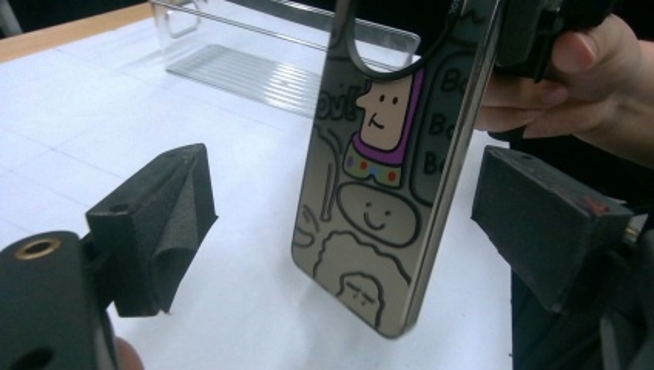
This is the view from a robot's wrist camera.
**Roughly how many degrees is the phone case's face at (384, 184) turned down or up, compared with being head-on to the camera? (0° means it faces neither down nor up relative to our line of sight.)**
down by 3 degrees

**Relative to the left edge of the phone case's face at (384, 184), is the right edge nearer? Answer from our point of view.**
yes

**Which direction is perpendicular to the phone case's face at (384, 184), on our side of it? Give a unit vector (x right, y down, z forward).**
[-0.63, 0.04, -0.78]

